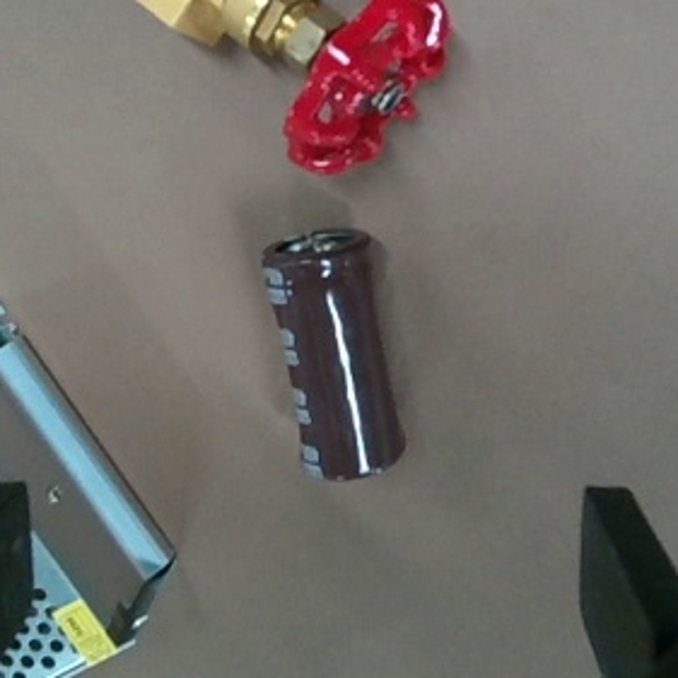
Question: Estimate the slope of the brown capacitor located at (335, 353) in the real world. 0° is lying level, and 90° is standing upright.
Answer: 1°

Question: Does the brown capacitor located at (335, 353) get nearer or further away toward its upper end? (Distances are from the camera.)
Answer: nearer

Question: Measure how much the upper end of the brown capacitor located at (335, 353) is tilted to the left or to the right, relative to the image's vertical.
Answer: 11° to the left

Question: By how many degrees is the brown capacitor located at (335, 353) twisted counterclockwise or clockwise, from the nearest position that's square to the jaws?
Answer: 9° counterclockwise

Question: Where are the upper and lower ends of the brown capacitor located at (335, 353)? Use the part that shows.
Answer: (312, 232) and (359, 478)

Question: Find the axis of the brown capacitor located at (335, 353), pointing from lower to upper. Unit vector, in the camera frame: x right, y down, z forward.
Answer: (-0.18, -0.93, -0.30)

